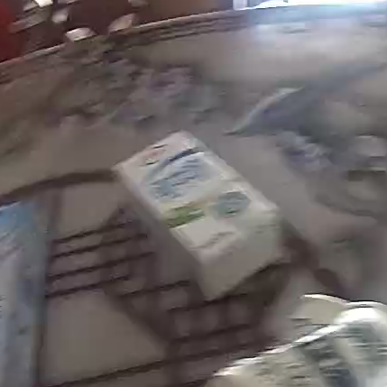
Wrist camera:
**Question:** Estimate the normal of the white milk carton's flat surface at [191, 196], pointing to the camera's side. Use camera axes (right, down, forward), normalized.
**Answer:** x=-0.17, y=-0.75, z=-0.64

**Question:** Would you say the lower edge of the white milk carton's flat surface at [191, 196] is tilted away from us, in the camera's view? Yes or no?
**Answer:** No.

